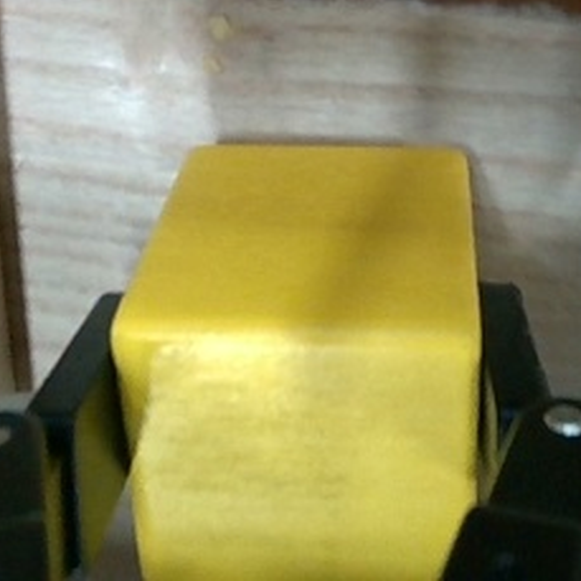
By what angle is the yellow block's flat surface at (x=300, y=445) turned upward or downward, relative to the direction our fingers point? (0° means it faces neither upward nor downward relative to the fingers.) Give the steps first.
Normal (right, down, forward): (-0.11, 0.54, -0.83)
Fingers: (0.07, -0.41, 0.91)
Result: down by 9 degrees
